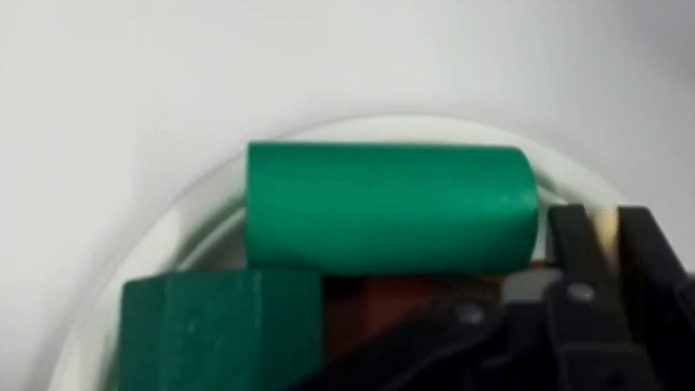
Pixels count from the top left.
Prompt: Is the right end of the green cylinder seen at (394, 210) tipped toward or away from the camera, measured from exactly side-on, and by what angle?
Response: away by 6 deg

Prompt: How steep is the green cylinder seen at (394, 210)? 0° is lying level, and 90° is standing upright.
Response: 0 deg

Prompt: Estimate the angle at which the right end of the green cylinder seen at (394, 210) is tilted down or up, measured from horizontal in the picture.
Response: up by 1 deg

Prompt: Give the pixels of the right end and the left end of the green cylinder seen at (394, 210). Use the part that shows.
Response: (538, 207) and (246, 214)

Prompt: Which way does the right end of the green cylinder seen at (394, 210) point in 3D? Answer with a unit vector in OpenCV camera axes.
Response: (1.00, -0.02, 0.05)

